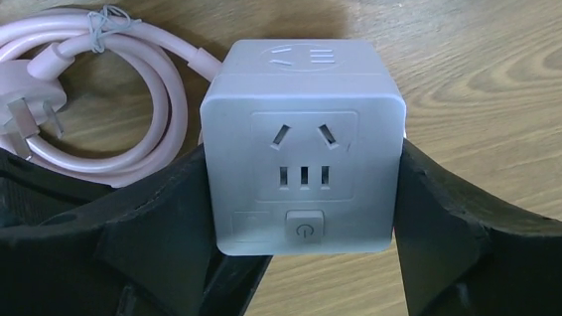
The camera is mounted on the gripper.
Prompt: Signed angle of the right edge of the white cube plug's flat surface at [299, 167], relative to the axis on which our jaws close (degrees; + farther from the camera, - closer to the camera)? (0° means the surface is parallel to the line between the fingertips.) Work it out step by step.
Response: Normal (right, down, forward): [-0.04, 0.47, -0.88]
Line between the fingertips: [0.99, 0.00, -0.11]
Result: 3

